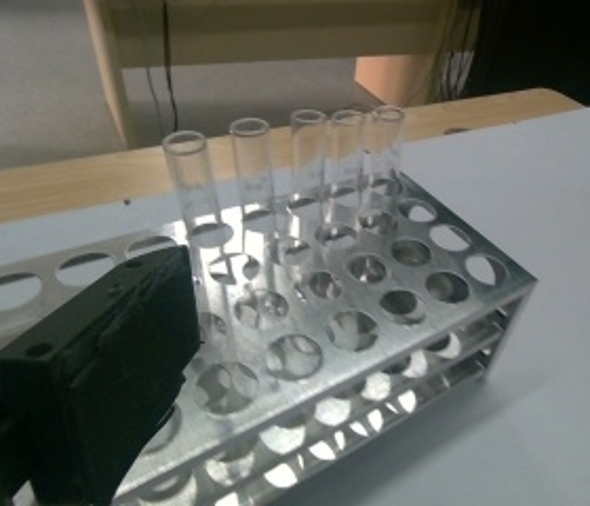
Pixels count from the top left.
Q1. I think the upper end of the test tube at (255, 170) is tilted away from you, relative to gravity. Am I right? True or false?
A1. false

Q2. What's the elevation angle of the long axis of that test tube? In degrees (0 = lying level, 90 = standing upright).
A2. 77 degrees

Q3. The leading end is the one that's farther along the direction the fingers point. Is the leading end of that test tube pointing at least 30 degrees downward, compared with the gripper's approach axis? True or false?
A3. true

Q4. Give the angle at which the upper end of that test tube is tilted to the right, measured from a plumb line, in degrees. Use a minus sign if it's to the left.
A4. -2

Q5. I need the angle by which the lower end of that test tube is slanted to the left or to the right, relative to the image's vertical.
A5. 4 degrees right

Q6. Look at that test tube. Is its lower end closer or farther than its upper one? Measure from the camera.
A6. farther

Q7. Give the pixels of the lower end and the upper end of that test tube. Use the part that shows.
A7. (259, 219) and (252, 119)

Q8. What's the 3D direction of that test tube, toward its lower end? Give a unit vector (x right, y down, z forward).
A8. (-0.02, 0.58, 0.81)

